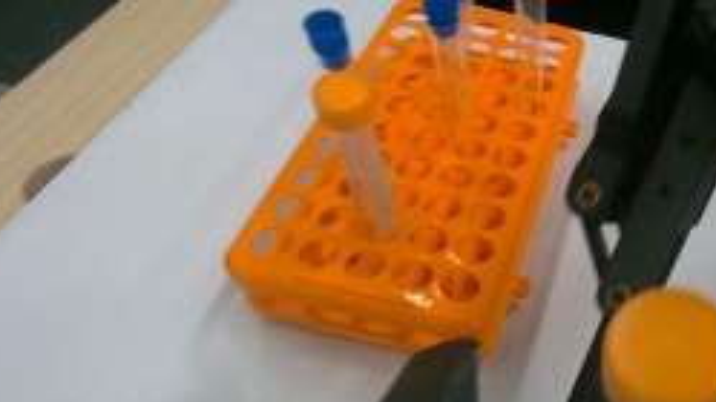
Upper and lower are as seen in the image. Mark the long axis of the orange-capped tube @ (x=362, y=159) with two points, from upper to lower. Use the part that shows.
(x=337, y=73) and (x=385, y=239)
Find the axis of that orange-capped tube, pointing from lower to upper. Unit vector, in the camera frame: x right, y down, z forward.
x=-0.18, y=-0.61, z=-0.77
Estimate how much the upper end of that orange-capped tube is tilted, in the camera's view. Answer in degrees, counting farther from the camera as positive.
-48
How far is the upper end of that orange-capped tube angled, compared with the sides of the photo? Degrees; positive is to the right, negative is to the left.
-16
